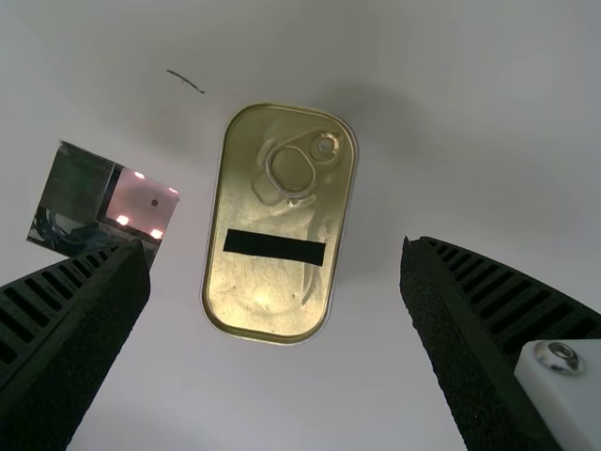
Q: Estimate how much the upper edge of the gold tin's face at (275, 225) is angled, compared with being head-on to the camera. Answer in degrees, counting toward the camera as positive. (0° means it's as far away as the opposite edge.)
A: 5
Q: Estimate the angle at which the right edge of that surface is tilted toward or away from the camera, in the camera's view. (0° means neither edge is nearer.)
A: toward by 4 degrees
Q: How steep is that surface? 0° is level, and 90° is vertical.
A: 2 degrees
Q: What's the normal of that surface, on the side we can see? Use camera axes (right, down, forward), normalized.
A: (0.00, 0.09, -1.00)
